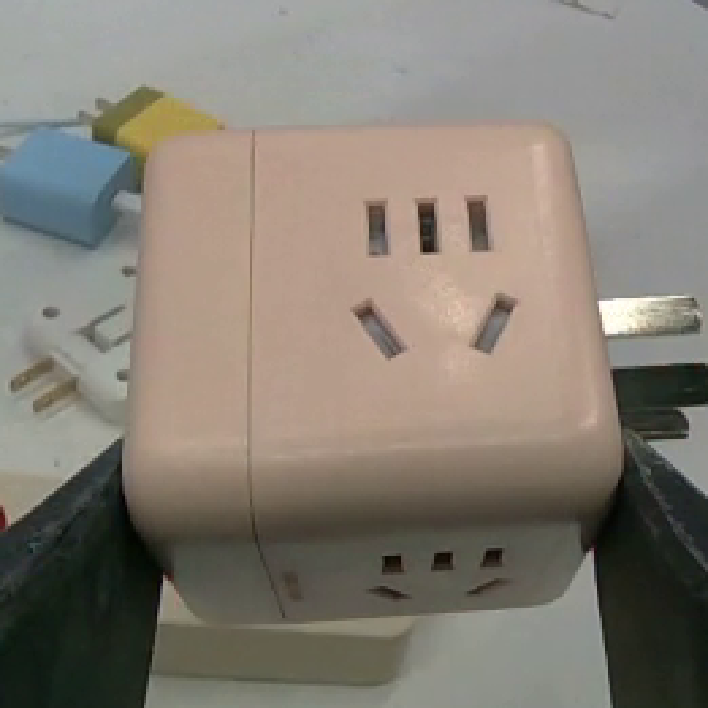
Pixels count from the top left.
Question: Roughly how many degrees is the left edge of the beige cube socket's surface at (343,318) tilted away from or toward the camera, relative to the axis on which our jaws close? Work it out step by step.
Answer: Normal (right, down, forward): [-0.04, -0.45, -0.89]
Line between the fingertips: [1.00, 0.01, -0.07]
Result: 1 deg toward

